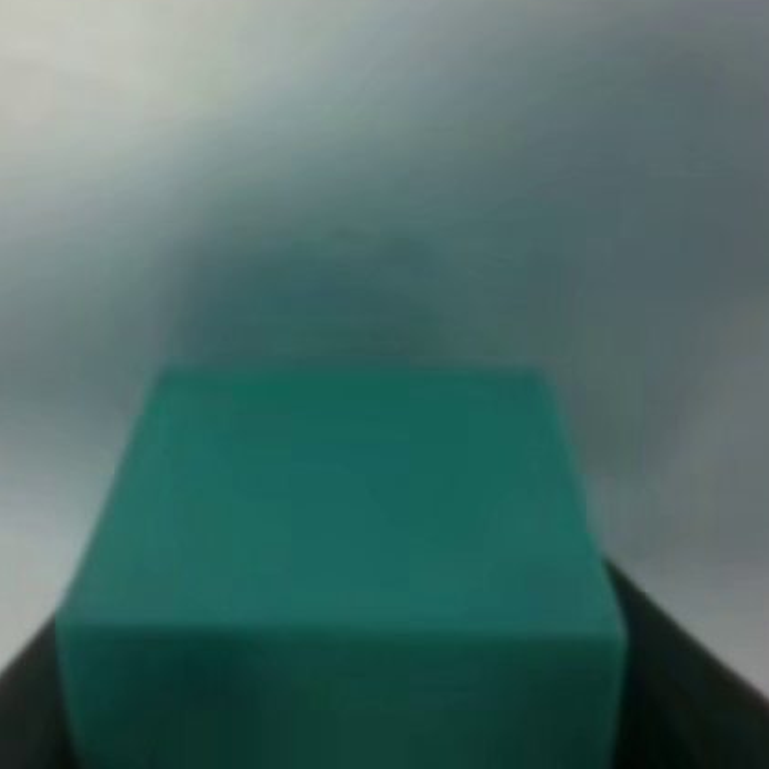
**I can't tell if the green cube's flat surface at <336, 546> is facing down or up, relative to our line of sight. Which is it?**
up

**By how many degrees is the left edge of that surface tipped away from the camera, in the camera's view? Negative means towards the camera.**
2

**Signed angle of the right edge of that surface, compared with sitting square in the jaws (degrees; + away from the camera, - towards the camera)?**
-4

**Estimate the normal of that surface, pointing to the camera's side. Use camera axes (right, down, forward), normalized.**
[-0.01, -0.86, -0.51]

